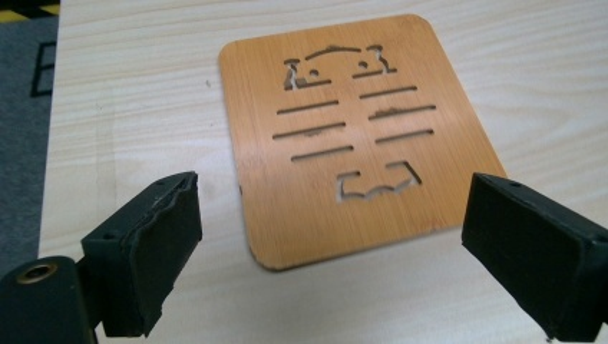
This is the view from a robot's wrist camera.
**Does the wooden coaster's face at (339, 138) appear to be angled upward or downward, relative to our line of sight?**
up

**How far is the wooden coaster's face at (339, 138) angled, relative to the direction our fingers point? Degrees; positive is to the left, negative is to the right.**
-2

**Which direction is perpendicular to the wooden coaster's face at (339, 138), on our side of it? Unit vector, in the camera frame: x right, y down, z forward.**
(0.02, -0.37, -0.93)

